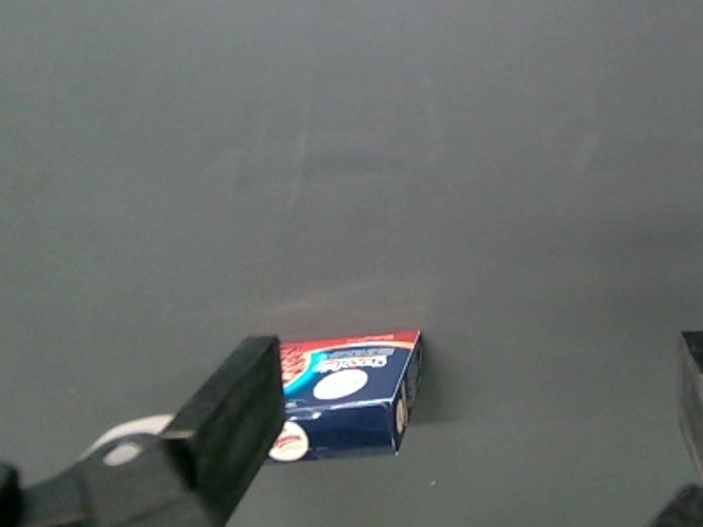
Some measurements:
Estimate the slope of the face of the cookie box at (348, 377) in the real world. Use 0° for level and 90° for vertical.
90°
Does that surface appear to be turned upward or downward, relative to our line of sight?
up
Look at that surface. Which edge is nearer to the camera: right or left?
right
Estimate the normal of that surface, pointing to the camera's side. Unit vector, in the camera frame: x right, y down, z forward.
(-0.16, -0.94, -0.29)
